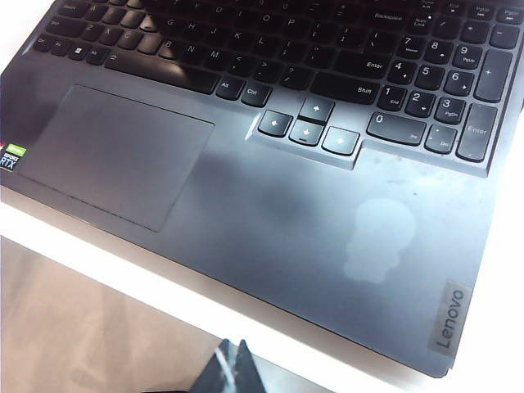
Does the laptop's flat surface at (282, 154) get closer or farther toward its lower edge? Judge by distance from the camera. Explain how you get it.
Normal (right, down, forward): [-0.22, -0.36, -0.91]
Result: Closer
